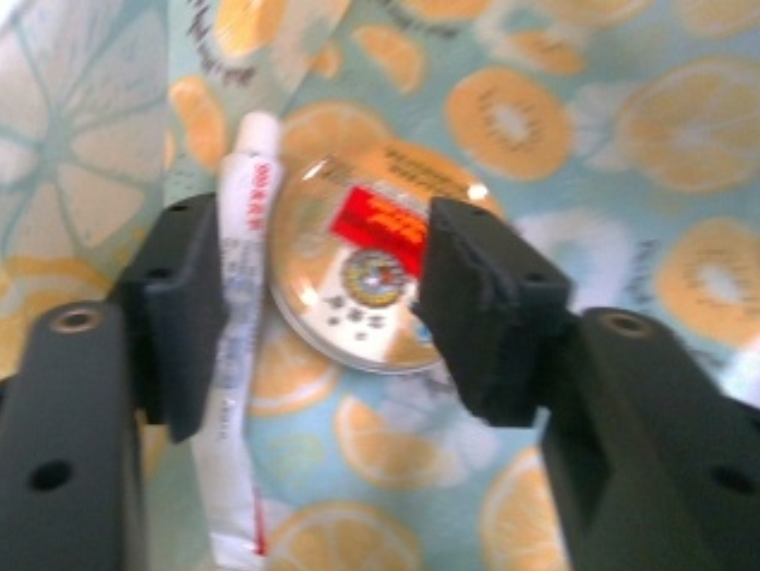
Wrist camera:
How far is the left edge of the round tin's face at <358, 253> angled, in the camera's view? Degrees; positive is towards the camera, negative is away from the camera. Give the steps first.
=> Normal (right, down, forward): (0.23, -0.32, -0.92)
Result: 12
